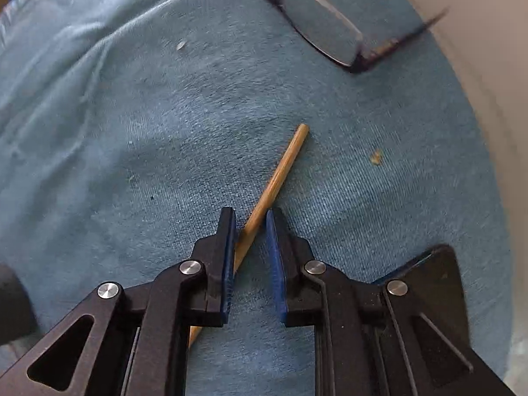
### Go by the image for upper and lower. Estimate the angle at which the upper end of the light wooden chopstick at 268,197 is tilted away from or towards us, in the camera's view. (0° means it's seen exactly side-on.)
Towards by 4°.

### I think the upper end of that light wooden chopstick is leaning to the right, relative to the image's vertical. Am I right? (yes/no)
Yes.

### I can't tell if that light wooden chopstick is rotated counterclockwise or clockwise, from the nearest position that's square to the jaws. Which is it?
CW.

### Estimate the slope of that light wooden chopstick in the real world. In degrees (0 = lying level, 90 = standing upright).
1°.

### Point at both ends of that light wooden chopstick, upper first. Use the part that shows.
304,123 and 229,269

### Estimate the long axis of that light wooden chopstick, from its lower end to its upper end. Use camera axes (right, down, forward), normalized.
x=0.45, y=-0.89, z=-0.07

